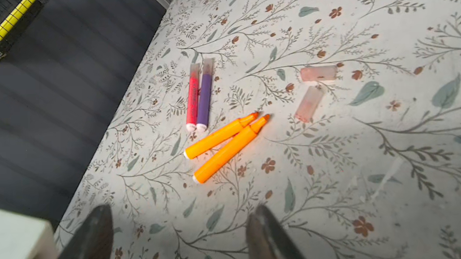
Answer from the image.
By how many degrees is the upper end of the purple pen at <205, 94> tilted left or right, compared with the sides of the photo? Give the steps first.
Ends: upper <208, 58>; lower <201, 132>
Result: 6 degrees right.
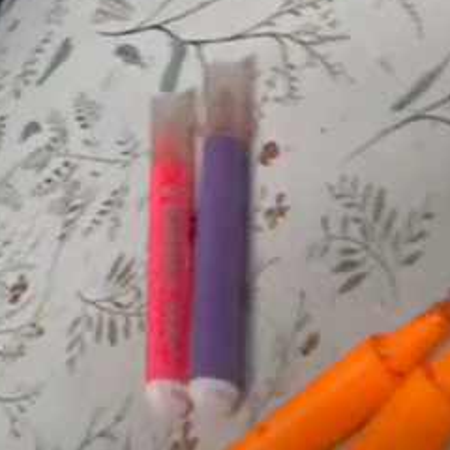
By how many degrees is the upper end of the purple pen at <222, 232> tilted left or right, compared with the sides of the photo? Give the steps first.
Ends: upper <228, 60>; lower <215, 415>
Result: 2 degrees right.
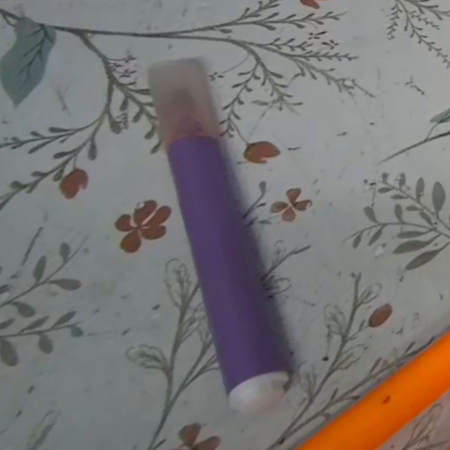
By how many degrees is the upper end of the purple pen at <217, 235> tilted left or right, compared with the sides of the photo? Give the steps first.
Ends: upper <170, 61>; lower <265, 409>
Result: 15 degrees left.
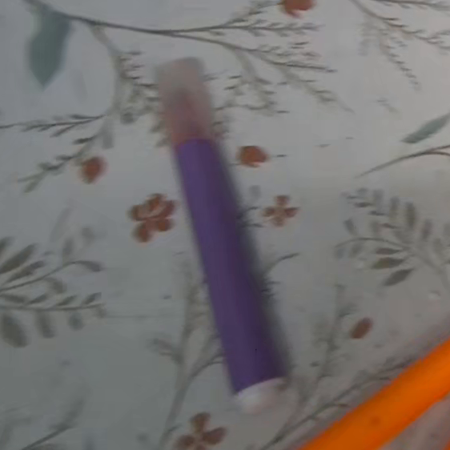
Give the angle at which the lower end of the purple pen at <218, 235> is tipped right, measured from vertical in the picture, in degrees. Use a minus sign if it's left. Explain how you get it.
Ends: lower <264, 408>; upper <172, 60>
Result: 15
